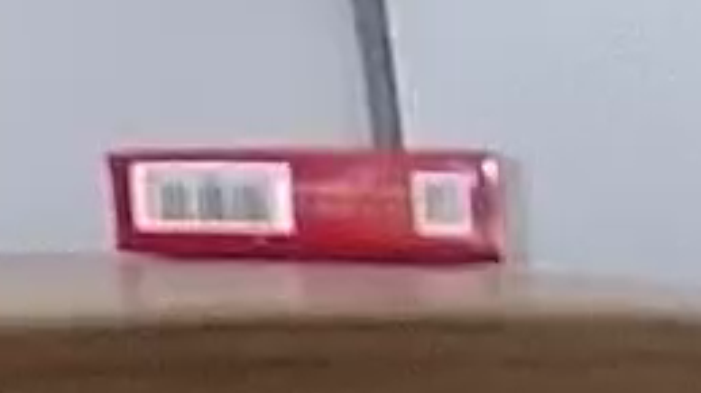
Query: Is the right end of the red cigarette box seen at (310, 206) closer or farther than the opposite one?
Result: closer
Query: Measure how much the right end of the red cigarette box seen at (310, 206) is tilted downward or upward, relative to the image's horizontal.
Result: 2 degrees down
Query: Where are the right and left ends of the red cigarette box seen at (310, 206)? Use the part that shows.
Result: (506, 215) and (113, 203)
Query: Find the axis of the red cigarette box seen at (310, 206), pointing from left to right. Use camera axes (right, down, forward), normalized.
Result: [0.97, -0.03, -0.23]
